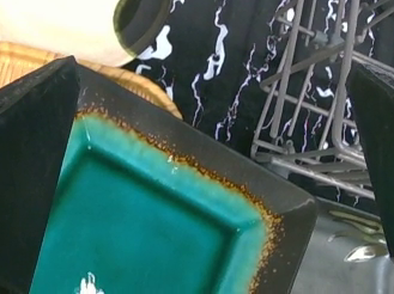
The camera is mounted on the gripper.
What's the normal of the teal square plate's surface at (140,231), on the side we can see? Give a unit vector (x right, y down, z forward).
(0.15, -0.15, -0.98)
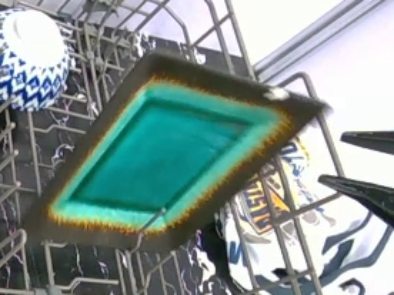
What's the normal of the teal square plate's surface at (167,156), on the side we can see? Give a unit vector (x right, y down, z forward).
(0.31, 0.70, -0.65)
